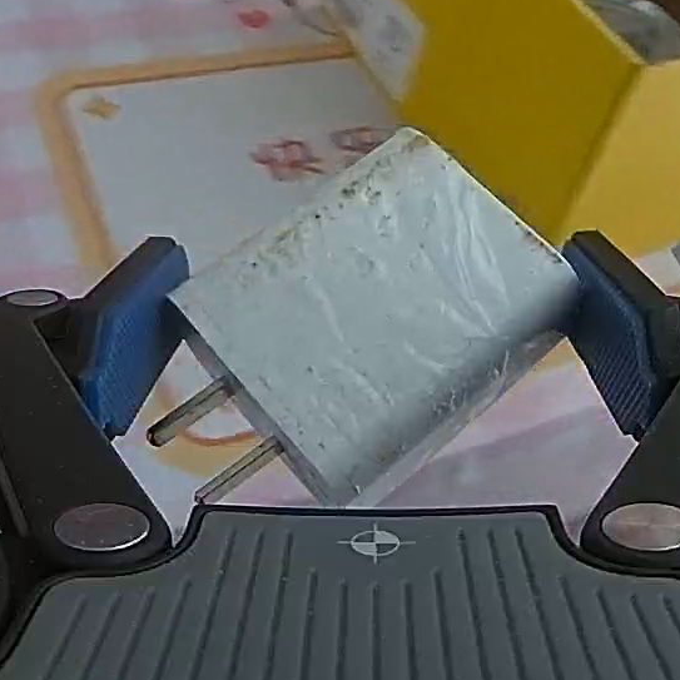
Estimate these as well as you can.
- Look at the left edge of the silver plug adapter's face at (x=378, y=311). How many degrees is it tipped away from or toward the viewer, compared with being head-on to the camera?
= Toward the viewer by 3 deg.
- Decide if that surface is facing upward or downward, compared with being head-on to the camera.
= Upward.
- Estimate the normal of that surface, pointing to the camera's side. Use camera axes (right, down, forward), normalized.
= x=0.01, y=-0.30, z=-0.96
